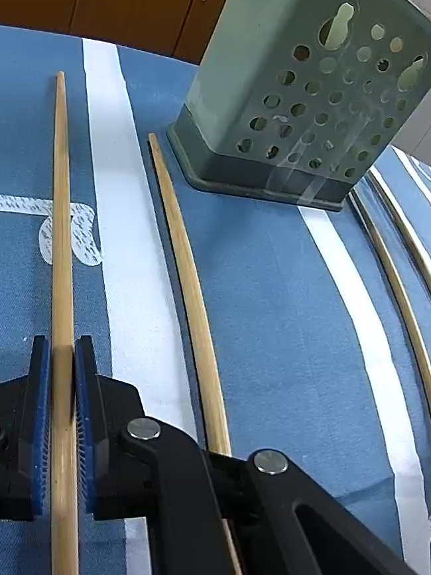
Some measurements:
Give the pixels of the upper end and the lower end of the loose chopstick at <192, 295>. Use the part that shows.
<150, 133> and <219, 458>
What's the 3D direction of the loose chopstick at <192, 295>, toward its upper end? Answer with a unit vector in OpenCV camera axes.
(-0.22, -0.83, 0.51)
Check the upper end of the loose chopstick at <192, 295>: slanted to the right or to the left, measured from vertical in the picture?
to the left
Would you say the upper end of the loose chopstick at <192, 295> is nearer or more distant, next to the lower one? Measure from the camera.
more distant
